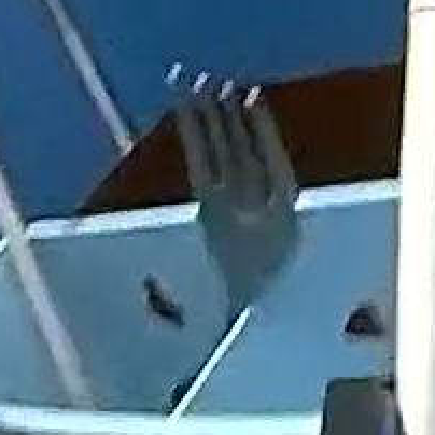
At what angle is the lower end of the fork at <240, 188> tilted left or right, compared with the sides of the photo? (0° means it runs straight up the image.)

11° right

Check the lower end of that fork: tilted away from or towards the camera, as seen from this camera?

away

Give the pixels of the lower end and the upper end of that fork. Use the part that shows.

<264, 309> and <216, 66>

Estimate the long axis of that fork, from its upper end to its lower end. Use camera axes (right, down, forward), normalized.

(0.14, 0.65, 0.74)

